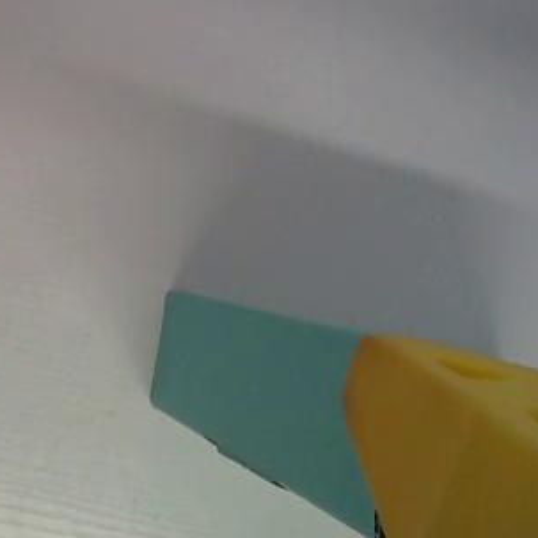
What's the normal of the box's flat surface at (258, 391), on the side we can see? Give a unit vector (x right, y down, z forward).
[-0.80, -0.25, -0.55]
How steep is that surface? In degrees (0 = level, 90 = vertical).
87 degrees
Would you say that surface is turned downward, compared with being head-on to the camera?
nope
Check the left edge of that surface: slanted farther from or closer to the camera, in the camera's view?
farther
